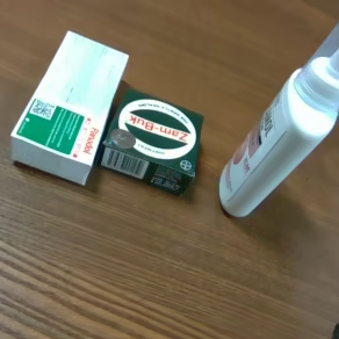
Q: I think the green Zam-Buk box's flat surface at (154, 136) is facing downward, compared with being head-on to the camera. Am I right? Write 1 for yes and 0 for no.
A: 0
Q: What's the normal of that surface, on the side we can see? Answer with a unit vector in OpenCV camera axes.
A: x=0.27, y=-0.60, z=-0.75
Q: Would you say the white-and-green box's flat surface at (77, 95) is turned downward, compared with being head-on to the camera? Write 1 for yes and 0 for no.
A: 0
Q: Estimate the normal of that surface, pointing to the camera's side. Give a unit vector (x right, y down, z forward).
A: x=0.33, y=-0.60, z=-0.73
